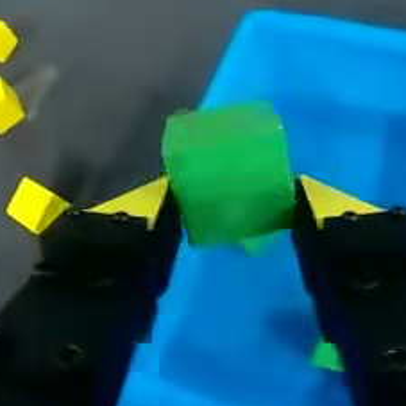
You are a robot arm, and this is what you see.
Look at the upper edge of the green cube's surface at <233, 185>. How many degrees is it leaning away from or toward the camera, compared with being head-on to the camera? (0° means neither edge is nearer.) Toward by 28 degrees
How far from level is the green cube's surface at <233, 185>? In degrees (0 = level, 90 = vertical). 49 degrees
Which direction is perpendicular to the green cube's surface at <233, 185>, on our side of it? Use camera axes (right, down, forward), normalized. x=-0.06, y=0.52, z=-0.85
